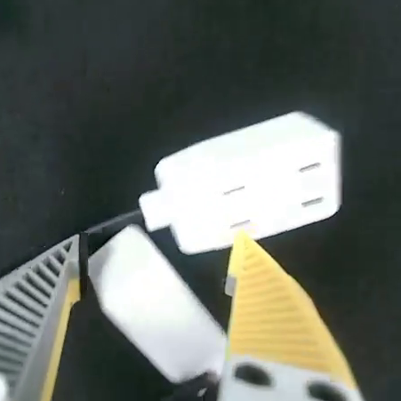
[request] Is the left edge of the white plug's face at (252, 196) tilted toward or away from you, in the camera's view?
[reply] Toward me
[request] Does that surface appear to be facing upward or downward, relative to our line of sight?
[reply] Downward
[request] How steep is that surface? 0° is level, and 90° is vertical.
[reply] 11 degrees
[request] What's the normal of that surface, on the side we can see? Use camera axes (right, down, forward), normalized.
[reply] [0.17, 0.43, -0.89]
